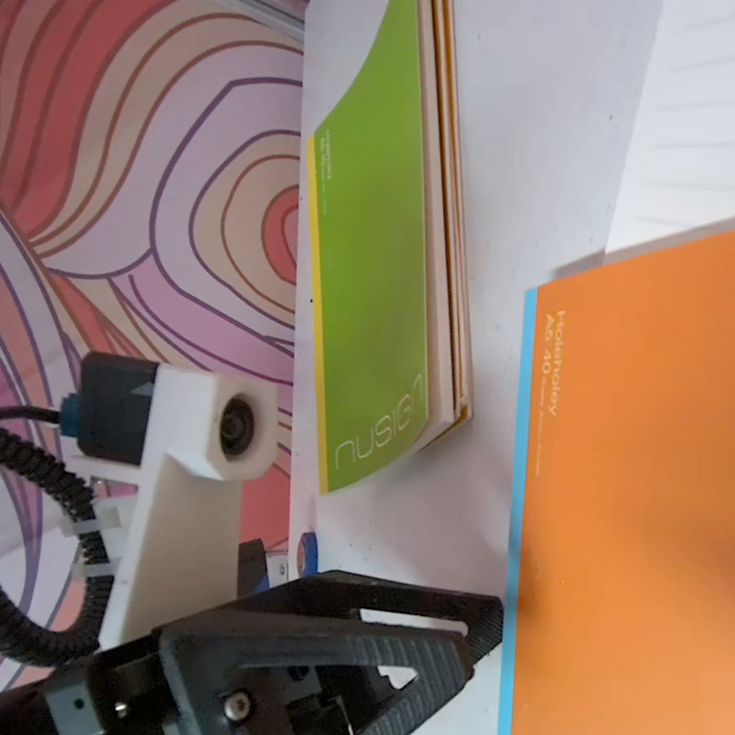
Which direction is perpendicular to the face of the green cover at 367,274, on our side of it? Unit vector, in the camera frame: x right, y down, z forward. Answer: x=-0.93, y=-0.14, z=-0.35
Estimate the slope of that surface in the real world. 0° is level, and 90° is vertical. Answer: 6 degrees
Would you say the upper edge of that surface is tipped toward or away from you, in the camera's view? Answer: away from me
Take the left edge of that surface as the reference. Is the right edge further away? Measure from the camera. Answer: no
